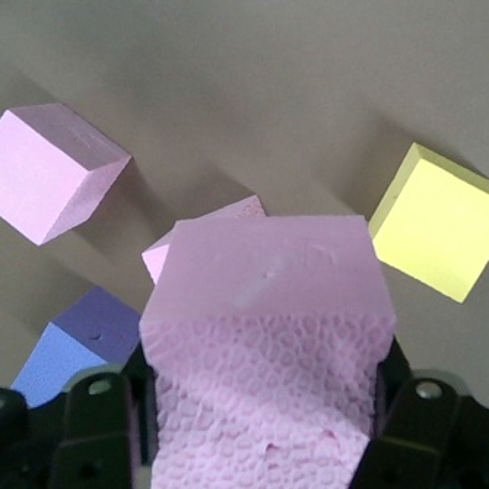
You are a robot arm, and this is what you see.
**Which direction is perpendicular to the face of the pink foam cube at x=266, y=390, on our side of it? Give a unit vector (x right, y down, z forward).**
x=-0.06, y=0.35, z=-0.93

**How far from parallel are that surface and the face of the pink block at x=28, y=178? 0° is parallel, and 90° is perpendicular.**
9°.

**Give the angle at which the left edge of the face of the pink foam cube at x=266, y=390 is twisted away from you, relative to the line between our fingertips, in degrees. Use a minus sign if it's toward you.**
-2

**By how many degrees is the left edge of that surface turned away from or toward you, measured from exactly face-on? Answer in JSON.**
{"direction": "away", "degrees": 2}

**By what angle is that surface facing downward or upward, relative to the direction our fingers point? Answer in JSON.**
{"direction": "down", "degrees": 6}

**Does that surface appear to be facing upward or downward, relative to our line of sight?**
Down.

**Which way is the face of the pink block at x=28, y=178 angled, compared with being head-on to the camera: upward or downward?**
Down.

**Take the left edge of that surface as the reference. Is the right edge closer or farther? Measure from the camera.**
Closer.

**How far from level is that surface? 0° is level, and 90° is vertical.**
1°.

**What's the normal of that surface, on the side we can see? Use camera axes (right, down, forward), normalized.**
x=-0.21, y=0.30, z=-0.93

